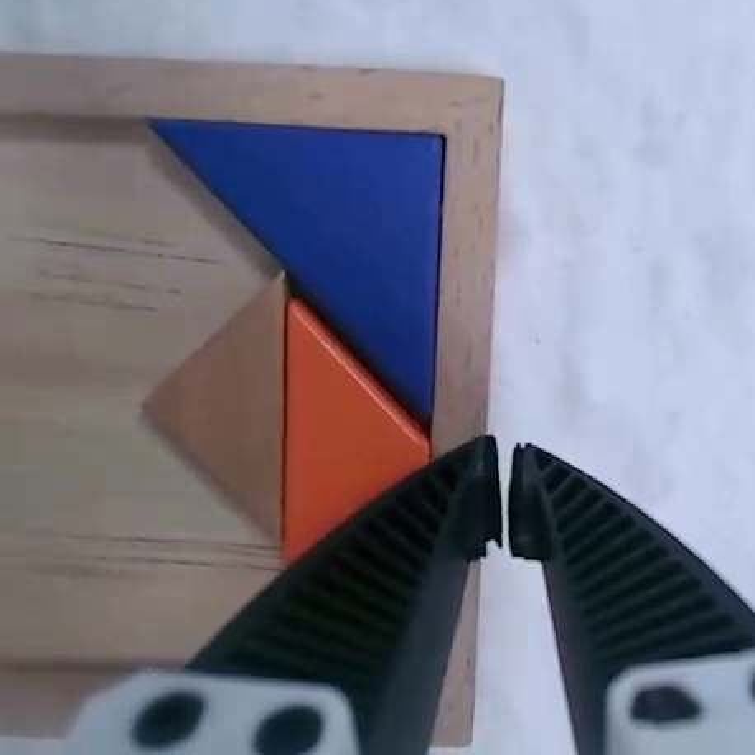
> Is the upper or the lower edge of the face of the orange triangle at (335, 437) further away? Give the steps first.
Normal (right, down, forward): x=-0.20, y=0.16, z=-0.97
Result: the lower edge
